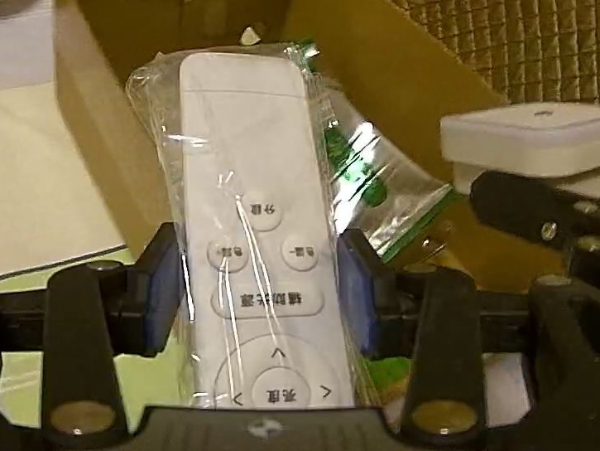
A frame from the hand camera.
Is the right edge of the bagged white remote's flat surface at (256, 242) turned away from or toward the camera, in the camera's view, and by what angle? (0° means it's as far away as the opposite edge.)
8 degrees away.
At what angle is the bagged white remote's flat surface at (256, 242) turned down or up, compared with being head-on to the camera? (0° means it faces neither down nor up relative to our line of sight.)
25 degrees up.
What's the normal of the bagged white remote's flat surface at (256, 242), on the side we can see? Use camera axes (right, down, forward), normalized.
[0.18, -0.45, -0.88]
